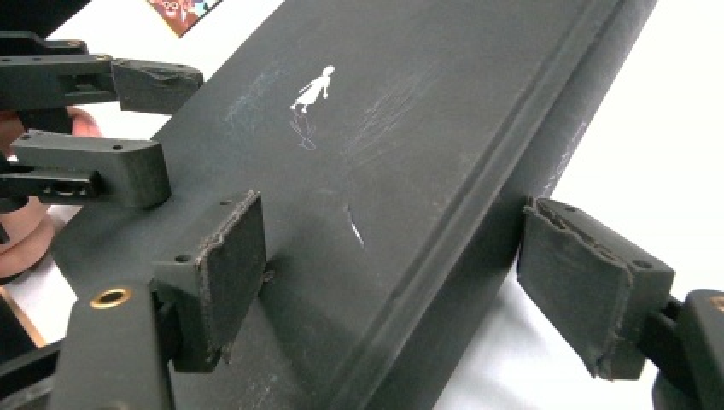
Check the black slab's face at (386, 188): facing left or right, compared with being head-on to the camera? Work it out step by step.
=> Normal (right, down, forward): (-0.34, -0.49, -0.81)
Result: Left.
